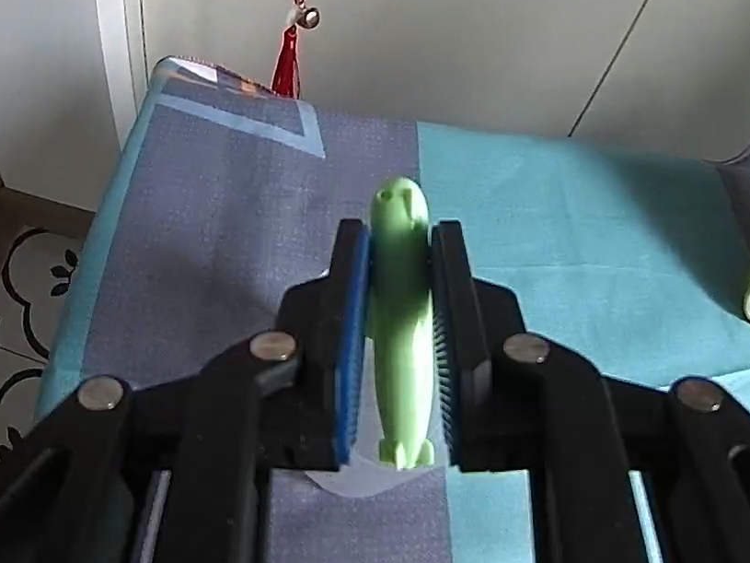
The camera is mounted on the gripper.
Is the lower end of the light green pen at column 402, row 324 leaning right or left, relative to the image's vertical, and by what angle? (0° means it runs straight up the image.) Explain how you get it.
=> Ends: lower column 408, row 469; upper column 396, row 177
Result: 2 degrees right
